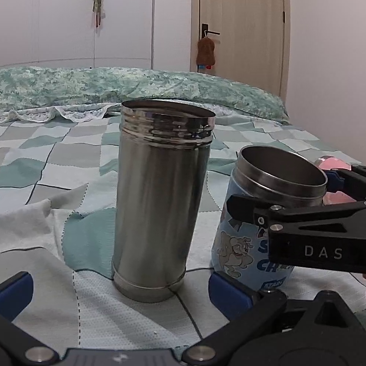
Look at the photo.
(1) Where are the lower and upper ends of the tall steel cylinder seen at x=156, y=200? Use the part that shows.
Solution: x=140, y=302 and x=168, y=98
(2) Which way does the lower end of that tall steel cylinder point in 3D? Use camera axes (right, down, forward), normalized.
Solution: [-0.16, 0.91, 0.37]
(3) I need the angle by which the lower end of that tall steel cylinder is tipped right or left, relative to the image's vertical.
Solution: 8° left.
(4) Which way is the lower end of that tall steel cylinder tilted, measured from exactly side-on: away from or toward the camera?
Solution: Away.
